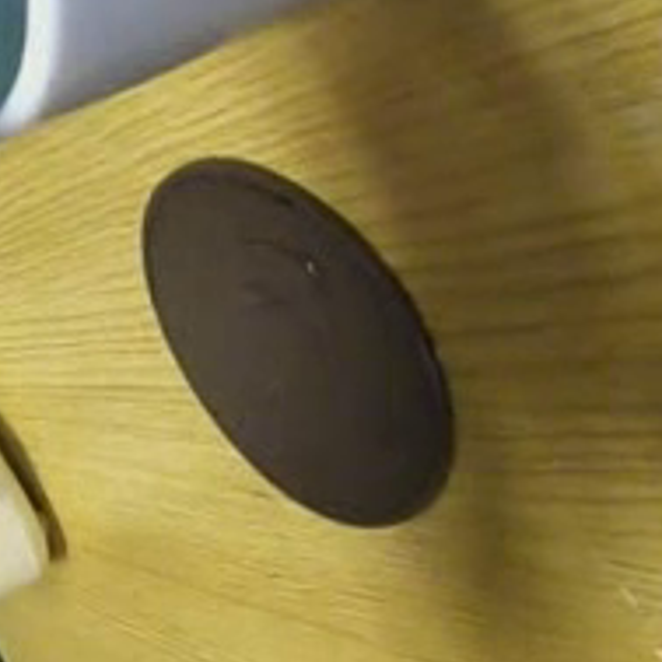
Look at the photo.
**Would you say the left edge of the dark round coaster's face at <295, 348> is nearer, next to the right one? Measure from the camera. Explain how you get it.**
Normal (right, down, forward): (-0.70, 0.43, -0.57)
Result: no

